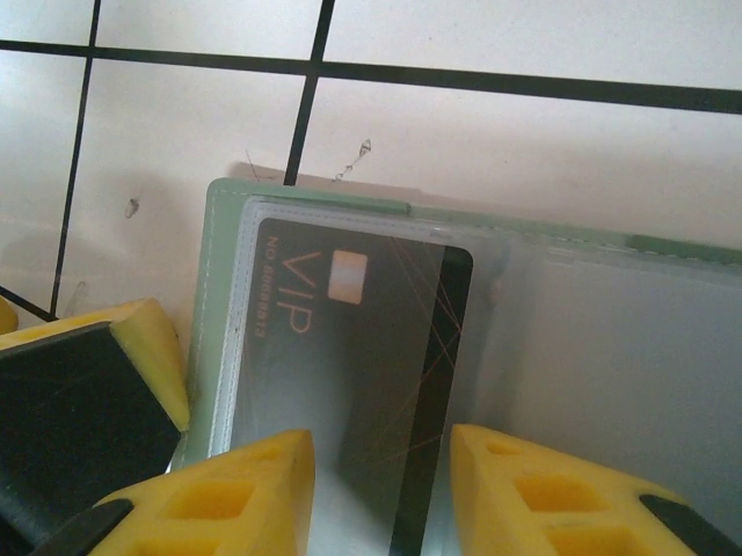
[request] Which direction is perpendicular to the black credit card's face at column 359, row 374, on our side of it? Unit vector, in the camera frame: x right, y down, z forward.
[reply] x=-0.45, y=0.00, z=-0.89
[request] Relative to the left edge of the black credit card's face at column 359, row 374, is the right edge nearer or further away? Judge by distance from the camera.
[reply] nearer
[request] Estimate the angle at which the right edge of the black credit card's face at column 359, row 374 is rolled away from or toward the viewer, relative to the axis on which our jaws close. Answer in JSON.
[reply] {"direction": "toward", "degrees": 26}
